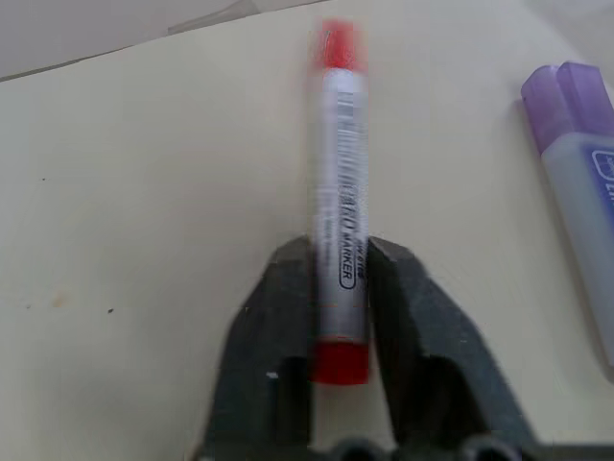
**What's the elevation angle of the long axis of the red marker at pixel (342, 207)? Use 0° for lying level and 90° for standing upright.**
2°

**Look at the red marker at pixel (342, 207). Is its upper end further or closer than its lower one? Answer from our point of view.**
further

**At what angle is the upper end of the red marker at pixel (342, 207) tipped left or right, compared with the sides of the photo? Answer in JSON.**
{"direction": "none", "degrees": 0}

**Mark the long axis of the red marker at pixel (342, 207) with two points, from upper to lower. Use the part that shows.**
(342, 19) and (341, 384)

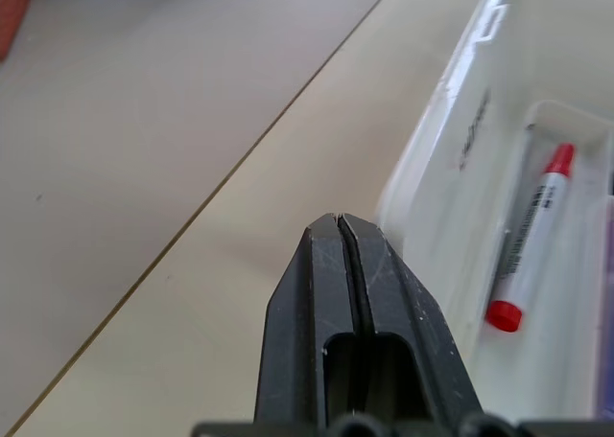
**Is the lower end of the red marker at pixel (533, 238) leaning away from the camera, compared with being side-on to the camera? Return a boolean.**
false

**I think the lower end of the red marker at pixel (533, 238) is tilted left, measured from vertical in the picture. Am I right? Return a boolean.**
true

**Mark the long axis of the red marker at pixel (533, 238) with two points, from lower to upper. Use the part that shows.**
(499, 329) and (567, 143)

